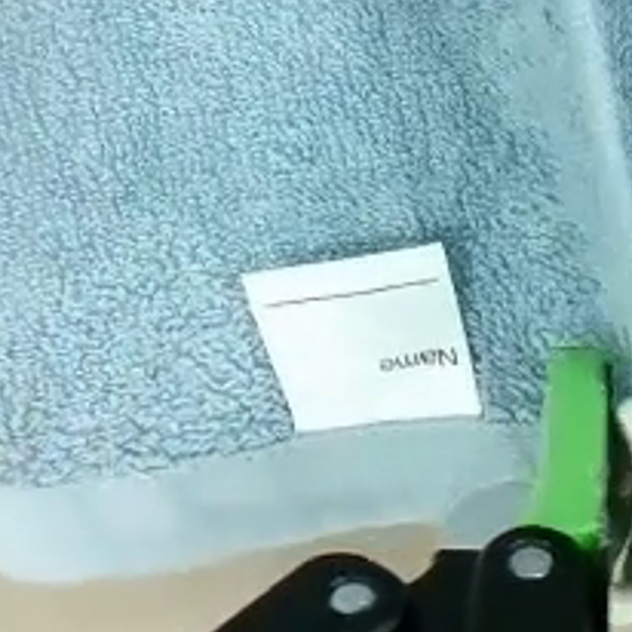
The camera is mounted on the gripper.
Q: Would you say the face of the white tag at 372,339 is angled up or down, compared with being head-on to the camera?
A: down
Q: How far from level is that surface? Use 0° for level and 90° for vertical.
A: 1°
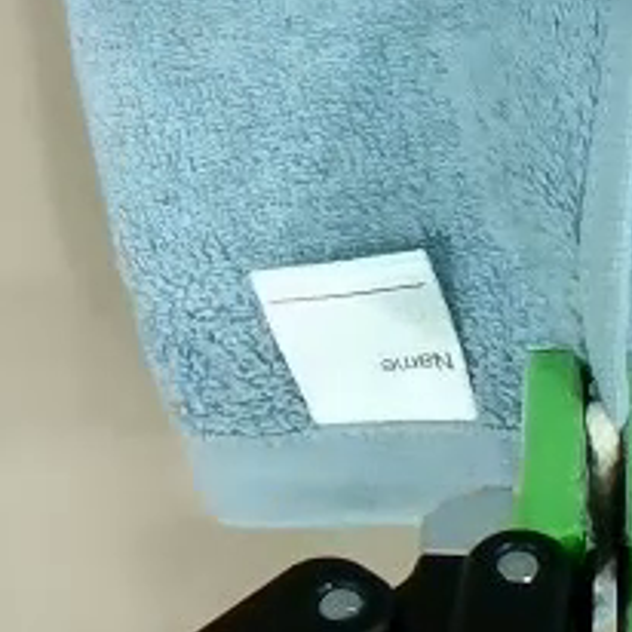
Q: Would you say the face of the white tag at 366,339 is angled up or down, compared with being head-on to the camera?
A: down
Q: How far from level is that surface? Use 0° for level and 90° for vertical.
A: 15°
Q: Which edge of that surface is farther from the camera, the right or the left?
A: left
